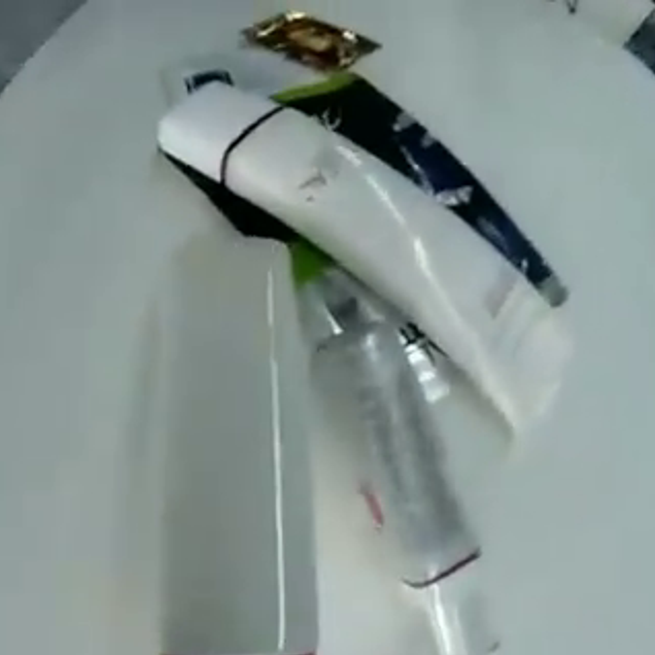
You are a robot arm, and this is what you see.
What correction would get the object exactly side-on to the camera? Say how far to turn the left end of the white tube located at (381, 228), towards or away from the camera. Turn it 3 deg away from the camera
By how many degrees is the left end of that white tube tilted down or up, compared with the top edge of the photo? 36 deg up
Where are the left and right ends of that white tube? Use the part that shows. (167, 111) and (560, 395)
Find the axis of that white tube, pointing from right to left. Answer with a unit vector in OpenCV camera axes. [-0.81, -0.58, -0.07]
